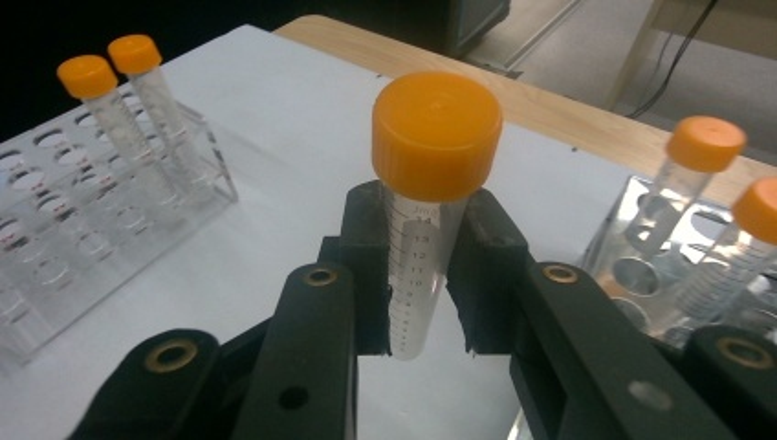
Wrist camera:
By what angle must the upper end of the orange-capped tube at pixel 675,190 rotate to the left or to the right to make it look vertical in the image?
Turn it to the left by 33 degrees.

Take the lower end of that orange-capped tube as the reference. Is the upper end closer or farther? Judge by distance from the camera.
Closer.

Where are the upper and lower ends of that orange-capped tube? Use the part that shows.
720,119 and 635,253

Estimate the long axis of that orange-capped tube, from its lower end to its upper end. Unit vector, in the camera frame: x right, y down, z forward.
x=-0.10, y=-0.65, z=-0.76

